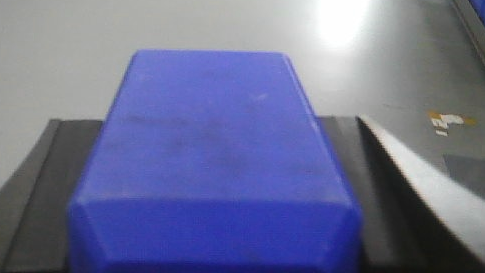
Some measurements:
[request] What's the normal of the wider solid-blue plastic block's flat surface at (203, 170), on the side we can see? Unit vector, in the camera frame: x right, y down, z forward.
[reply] (0.04, -0.82, -0.57)
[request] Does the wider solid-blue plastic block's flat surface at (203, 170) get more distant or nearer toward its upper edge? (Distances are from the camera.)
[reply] more distant
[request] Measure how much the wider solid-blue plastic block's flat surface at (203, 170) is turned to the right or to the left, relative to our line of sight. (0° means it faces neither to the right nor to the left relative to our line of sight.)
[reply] 0°
